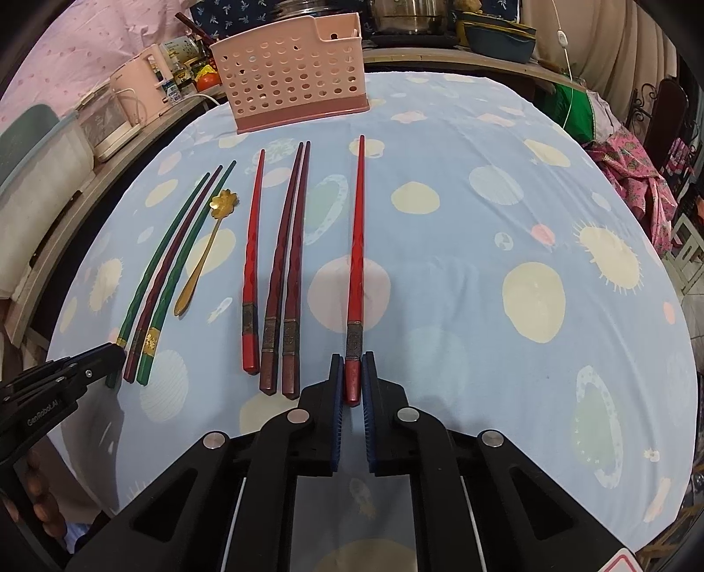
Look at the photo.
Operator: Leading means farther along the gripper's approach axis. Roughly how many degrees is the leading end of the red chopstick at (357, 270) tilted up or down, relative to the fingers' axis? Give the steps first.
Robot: Ends: upper (362, 135); lower (351, 406)
Axis, lower to upper (right, down, forward): [0.04, -0.83, 0.55]
Fingers: [0.00, -0.22, 0.98]
Result: Up by 44 degrees.
